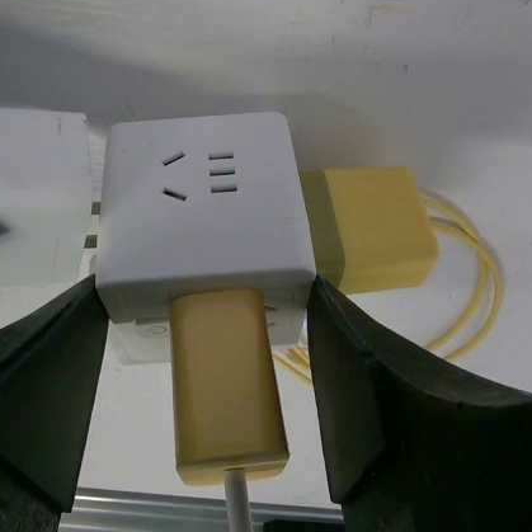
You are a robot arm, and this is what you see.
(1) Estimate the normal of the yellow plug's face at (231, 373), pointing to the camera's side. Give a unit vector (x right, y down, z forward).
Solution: (0.06, -0.38, -0.92)
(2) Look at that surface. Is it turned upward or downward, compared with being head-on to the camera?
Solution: upward
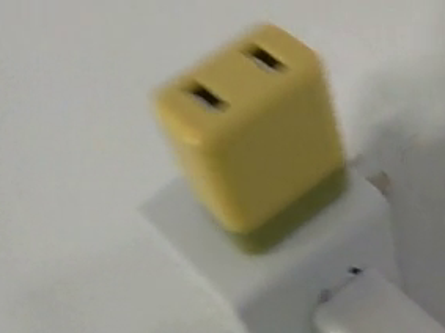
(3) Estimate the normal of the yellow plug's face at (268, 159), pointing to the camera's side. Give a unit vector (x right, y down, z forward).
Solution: (0.33, 0.59, -0.74)
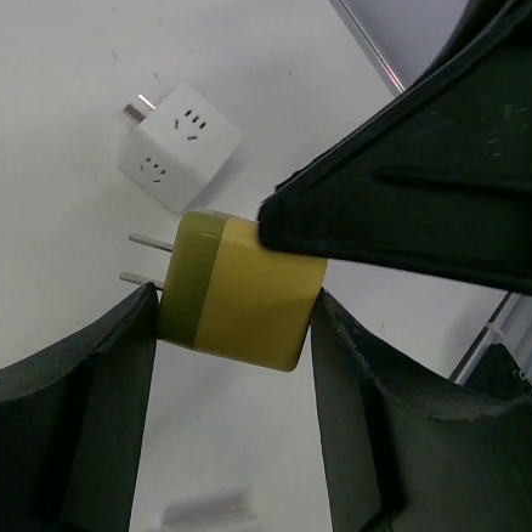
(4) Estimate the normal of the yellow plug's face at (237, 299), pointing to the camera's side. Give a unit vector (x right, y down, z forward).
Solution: (-0.08, 0.19, -0.98)
